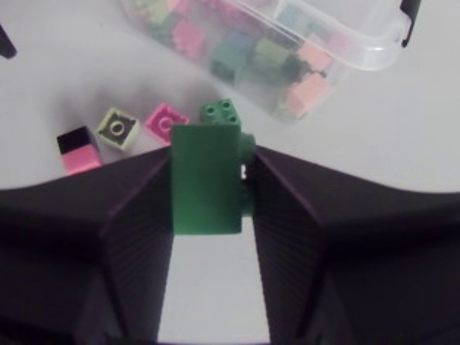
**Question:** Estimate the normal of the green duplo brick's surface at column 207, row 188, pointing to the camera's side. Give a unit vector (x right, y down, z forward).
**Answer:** x=0.05, y=0.21, z=-0.98

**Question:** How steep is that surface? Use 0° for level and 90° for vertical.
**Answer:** 28 degrees

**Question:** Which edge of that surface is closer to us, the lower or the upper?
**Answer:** The upper edge

